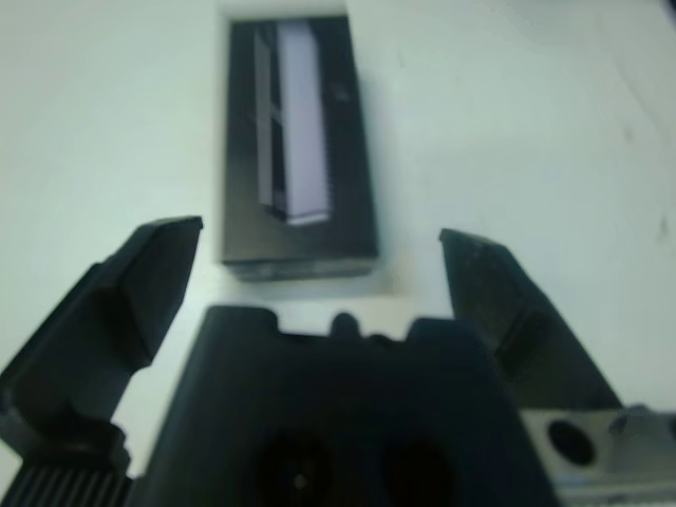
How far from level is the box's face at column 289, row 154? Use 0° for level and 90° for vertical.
2°.
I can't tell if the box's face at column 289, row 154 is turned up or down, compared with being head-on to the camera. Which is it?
Up.
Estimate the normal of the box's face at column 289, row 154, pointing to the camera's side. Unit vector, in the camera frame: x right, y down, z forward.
(0.02, -0.27, -0.96)
